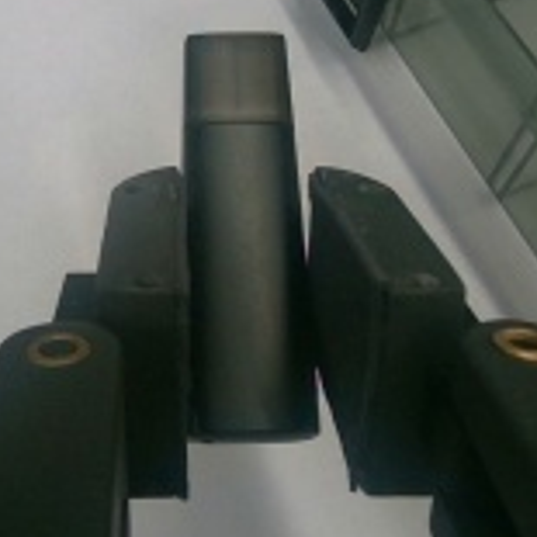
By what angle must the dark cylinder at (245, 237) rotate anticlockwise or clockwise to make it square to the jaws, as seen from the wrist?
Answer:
Turn it 2° clockwise
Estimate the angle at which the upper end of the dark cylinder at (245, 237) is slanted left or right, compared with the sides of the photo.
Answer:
3° left
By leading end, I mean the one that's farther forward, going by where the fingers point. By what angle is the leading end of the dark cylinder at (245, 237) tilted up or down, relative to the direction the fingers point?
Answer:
46° up
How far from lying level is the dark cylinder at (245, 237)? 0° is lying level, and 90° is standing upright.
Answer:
3°
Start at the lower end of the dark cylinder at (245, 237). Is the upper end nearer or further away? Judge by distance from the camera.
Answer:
Further away
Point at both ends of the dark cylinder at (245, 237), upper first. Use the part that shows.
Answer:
(233, 33) and (257, 441)
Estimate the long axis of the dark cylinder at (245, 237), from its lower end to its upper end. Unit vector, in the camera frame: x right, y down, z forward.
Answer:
(-0.06, -0.91, 0.41)
